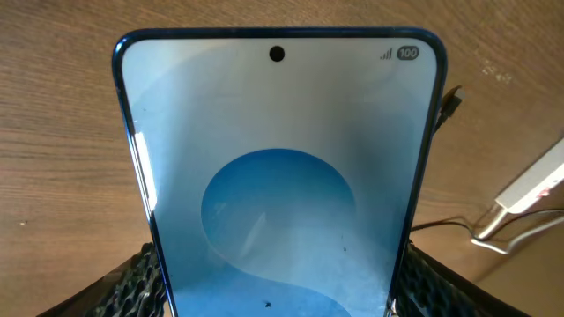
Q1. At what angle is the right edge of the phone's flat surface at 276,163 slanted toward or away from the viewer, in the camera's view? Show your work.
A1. Normal (right, down, forward): (0.00, 0.39, -0.92)
Result: Toward by 1°

